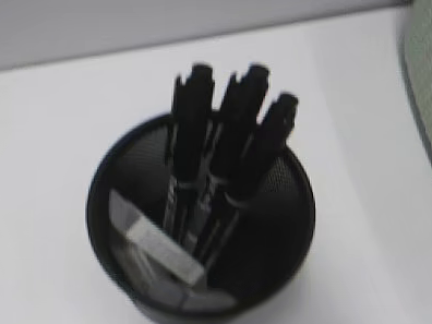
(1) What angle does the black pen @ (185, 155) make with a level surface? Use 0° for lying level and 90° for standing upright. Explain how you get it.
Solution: Ends: upper (197, 63); lower (174, 242)
Axis, lower to upper (right, down, forward): (0.15, -0.83, -0.53)
Up: (0.09, -0.38, -0.92)
Result: 55°
